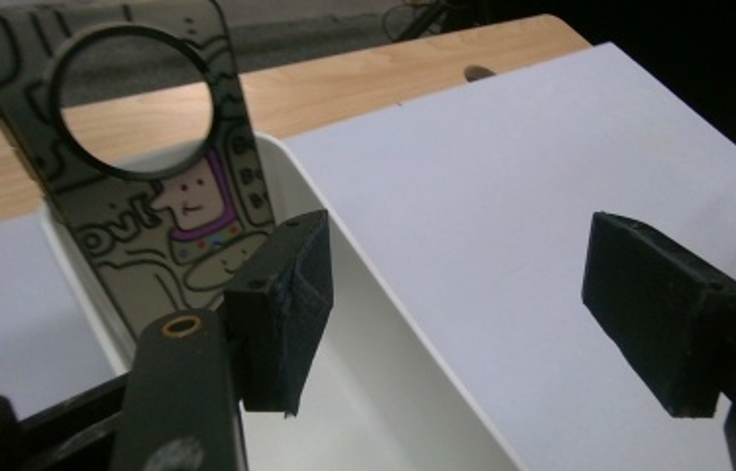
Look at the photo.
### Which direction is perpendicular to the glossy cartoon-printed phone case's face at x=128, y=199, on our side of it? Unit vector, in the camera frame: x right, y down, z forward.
(0.66, 0.37, -0.65)

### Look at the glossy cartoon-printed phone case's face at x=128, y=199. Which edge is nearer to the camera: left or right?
Left.

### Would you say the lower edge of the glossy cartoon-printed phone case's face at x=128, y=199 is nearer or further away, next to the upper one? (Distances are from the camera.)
Further away.

